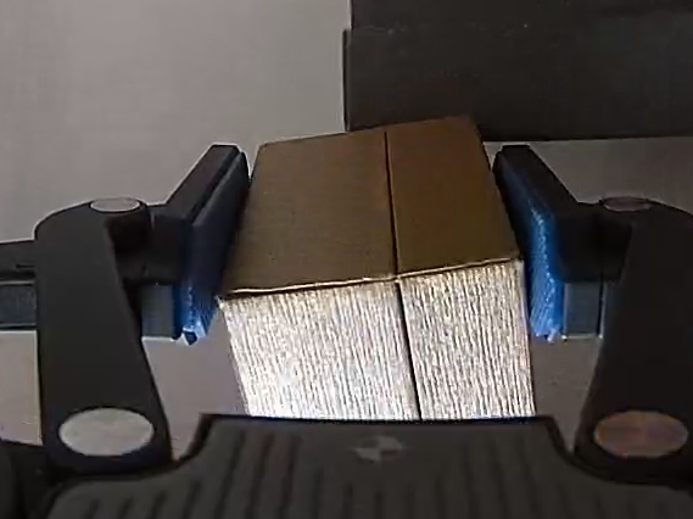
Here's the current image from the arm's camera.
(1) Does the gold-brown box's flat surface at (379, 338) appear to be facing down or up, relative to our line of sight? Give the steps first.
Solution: Normal (right, down, forward): x=-0.07, y=0.49, z=-0.87
Result: Down.
